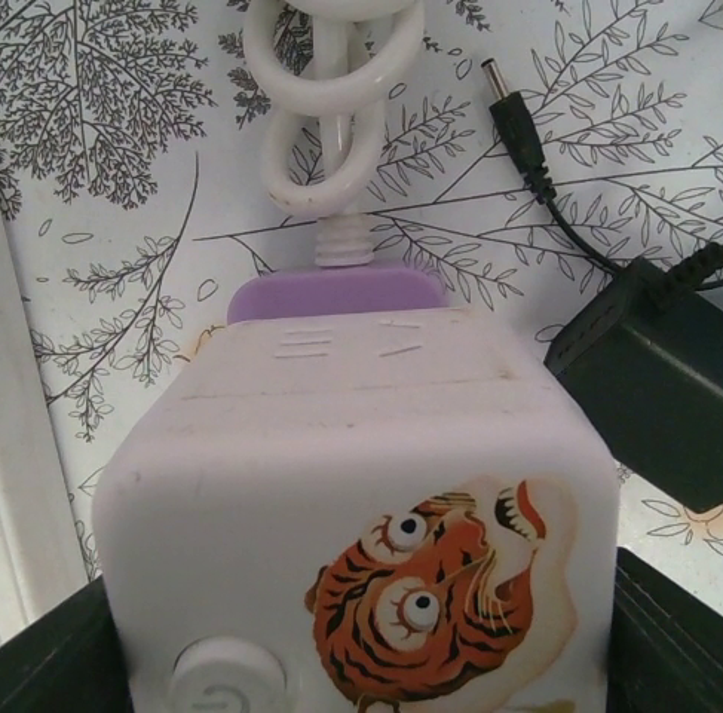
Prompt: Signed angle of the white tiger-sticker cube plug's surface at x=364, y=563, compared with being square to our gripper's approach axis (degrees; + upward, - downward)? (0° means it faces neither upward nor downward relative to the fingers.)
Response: 15

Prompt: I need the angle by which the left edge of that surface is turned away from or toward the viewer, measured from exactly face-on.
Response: 1 degree toward the viewer

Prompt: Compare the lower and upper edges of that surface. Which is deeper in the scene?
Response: the lower edge

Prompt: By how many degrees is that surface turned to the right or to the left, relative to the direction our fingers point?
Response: 3 degrees to the right

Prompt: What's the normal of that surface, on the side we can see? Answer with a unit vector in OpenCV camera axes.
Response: (0.02, 0.17, -0.99)

